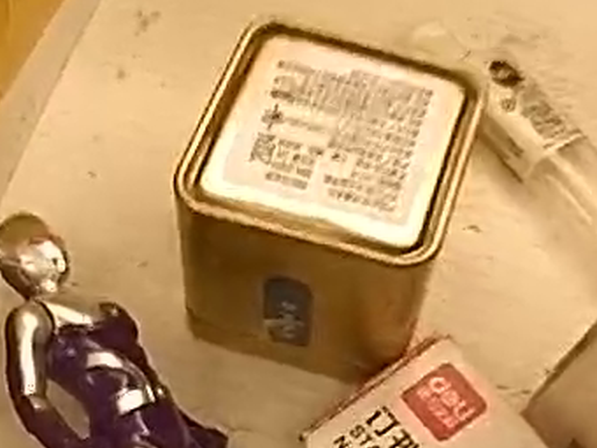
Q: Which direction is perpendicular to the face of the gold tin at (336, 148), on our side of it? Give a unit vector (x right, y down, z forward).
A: [0.04, -0.52, -0.85]
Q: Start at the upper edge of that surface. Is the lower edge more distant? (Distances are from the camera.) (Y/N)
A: N
